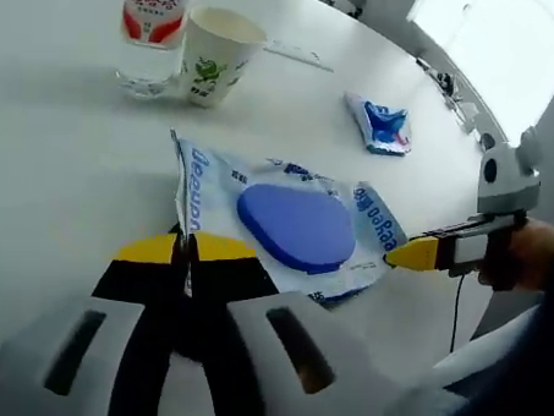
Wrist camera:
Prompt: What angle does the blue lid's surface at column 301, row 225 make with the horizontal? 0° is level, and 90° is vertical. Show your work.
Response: Normal (right, down, forward): x=0.52, y=-0.49, z=-0.70
Up: x=0.51, y=-0.40, z=-0.76
Result: 6 degrees.

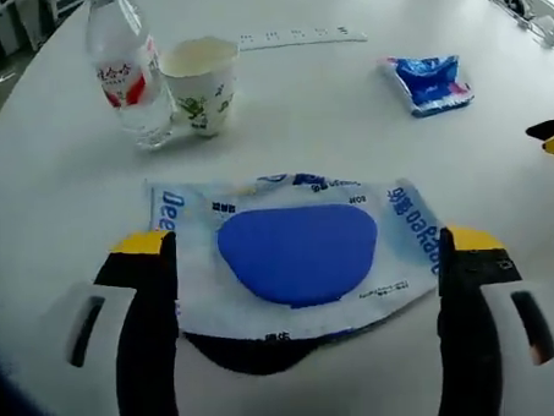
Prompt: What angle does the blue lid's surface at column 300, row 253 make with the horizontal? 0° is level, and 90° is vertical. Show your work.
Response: Normal (right, down, forward): x=0.05, y=-0.56, z=-0.82
Up: x=-0.01, y=-0.40, z=-0.91
Result: 11 degrees.

